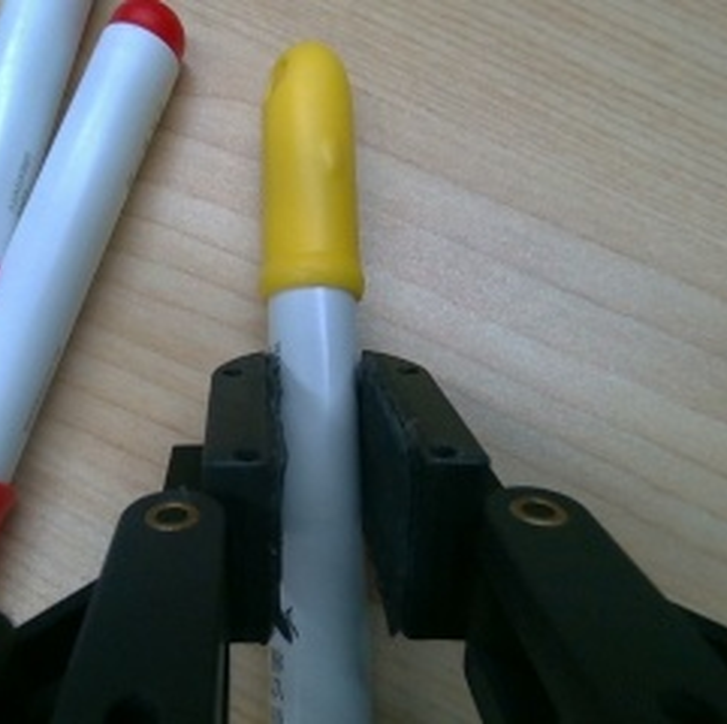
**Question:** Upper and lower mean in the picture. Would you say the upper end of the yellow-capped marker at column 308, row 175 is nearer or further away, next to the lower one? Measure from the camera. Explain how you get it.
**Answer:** Ends: upper column 306, row 41; lower column 310, row 298
Axis, lower to upper (right, down, forward): [-0.03, -0.97, 0.23]
Result: Further away

